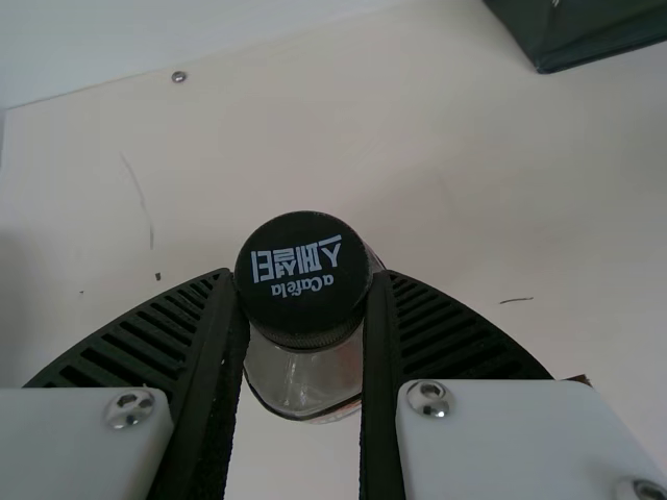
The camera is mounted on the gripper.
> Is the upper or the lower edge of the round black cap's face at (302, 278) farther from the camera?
upper
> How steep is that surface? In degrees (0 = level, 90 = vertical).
4 degrees
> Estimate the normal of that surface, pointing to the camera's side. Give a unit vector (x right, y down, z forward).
[-0.03, -0.47, -0.88]
